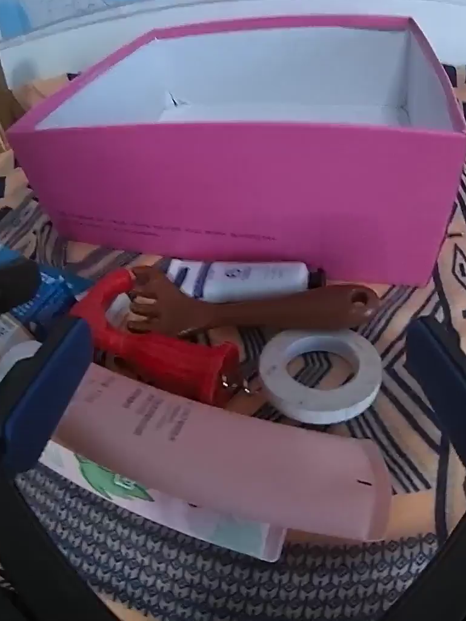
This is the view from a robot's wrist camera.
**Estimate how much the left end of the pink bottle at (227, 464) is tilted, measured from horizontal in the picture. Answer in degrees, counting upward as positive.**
17

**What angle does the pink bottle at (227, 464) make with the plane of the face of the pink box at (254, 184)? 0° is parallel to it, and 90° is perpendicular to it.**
1 degree

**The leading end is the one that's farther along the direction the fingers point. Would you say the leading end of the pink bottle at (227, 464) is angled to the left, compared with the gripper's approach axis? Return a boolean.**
true

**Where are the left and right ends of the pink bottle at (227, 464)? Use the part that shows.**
(70, 399) and (394, 497)

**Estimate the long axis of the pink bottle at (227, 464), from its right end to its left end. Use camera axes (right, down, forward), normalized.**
(-0.95, -0.26, 0.19)

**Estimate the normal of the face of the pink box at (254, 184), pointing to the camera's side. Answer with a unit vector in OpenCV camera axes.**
(-0.30, 0.82, -0.49)

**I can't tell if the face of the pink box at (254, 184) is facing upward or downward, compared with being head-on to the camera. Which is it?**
down

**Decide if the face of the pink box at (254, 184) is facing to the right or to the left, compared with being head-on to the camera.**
left

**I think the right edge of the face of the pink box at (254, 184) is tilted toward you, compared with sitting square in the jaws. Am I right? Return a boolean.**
true

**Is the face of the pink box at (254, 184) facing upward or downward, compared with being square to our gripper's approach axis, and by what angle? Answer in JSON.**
{"direction": "down", "degrees": 29}

